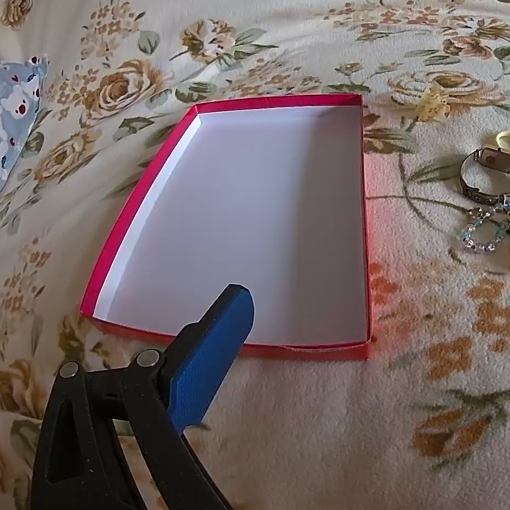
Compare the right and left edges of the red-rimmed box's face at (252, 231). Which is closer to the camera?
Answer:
The right edge.
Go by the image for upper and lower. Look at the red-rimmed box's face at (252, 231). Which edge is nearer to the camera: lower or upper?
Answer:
The lower edge.
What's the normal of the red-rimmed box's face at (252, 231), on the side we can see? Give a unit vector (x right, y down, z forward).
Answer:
(-0.28, -0.58, -0.77)
